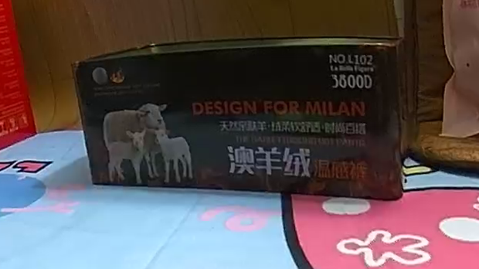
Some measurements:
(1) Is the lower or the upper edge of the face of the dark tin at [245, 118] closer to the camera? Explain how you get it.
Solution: Normal (right, down, forward): [-0.30, 0.22, -0.93]
Result: upper
